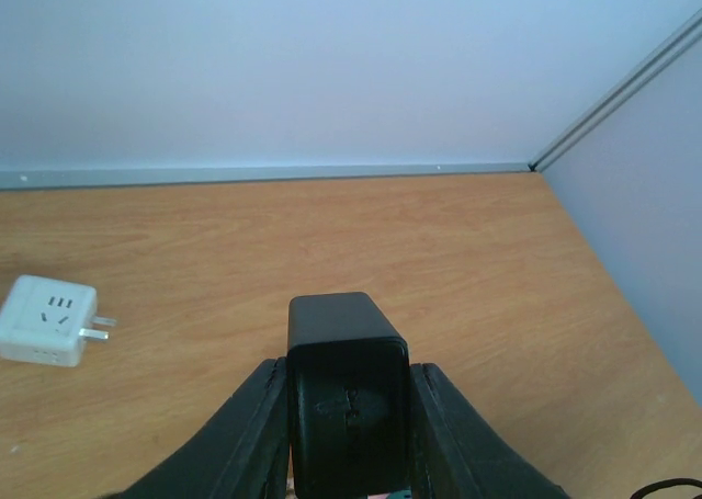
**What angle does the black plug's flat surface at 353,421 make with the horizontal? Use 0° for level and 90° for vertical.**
35°.

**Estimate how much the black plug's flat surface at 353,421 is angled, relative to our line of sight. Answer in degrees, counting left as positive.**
-10

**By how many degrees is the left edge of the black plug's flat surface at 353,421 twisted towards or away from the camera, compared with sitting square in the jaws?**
9° towards.

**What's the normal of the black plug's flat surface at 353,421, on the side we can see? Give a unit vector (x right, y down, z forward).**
x=0.16, y=-0.02, z=-0.99

